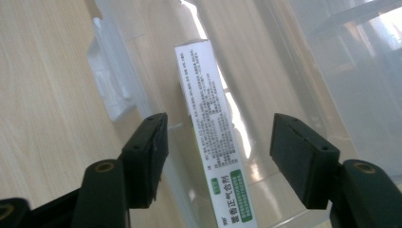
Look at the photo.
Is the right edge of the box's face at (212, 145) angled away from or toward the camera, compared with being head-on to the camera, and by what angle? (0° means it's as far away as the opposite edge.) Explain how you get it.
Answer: Normal (right, down, forward): (0.04, -0.09, -1.00)
Result: away by 6°
